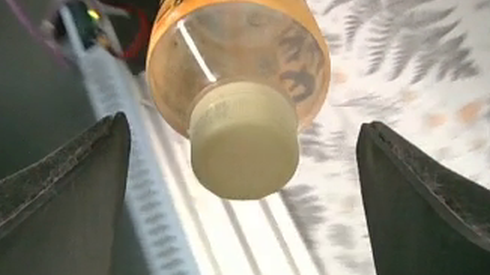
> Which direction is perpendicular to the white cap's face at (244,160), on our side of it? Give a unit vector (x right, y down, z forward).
[0.02, 0.49, -0.87]
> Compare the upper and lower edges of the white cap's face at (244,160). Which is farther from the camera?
Lower.
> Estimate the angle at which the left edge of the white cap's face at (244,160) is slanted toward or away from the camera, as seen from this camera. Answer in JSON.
{"direction": "toward", "degrees": 1}
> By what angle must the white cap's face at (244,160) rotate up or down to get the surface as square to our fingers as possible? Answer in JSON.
{"turn": "down", "degrees": 28}
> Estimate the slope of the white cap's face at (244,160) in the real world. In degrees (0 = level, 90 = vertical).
47°.
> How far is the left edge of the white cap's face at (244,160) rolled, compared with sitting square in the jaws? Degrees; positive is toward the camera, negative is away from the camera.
2
